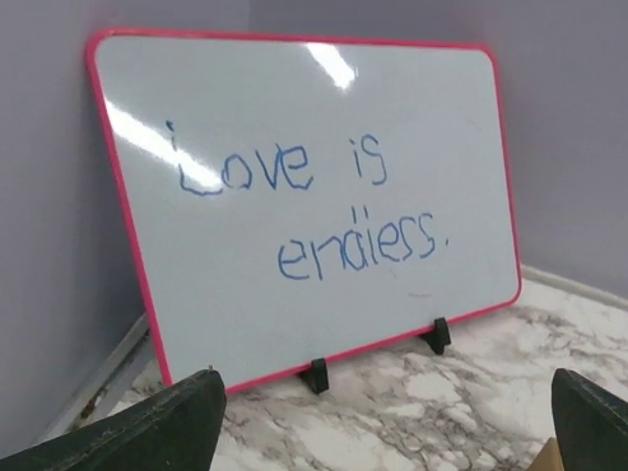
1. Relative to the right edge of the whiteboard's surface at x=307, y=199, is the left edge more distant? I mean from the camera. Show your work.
Normal (right, down, forward): [0.42, -0.05, -0.90]
Result: no
